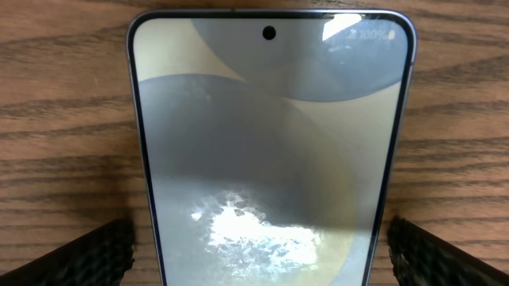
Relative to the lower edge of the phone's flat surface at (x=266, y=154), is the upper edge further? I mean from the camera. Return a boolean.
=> false
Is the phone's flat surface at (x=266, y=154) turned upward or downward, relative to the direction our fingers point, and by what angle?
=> 7 degrees up
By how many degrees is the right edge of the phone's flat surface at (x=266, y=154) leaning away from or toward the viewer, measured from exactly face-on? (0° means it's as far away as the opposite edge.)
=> 4 degrees away
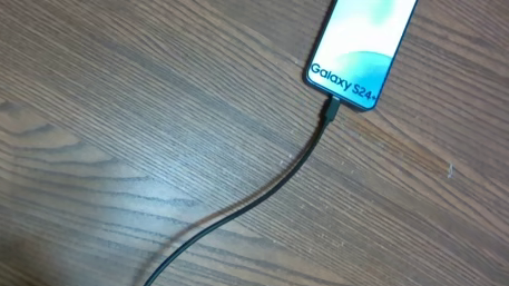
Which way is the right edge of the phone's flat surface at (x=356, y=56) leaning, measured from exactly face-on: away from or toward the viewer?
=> away
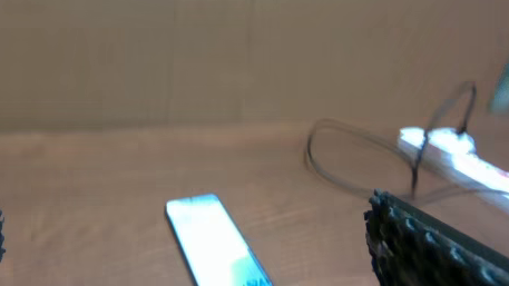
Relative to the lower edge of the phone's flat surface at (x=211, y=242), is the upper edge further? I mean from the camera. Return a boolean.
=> true
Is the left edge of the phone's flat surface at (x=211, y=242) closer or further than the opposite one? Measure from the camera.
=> closer
